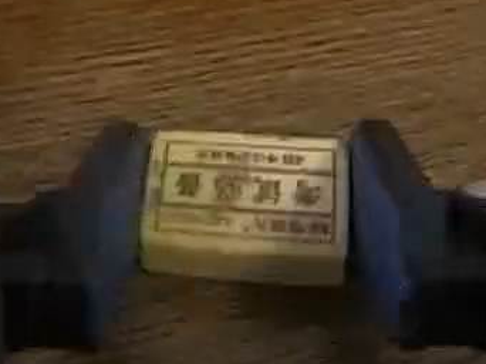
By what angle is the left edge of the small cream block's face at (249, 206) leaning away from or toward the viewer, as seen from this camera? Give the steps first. Normal (right, down, forward): (-0.07, -0.34, -0.94)
Result: away from the viewer by 4°
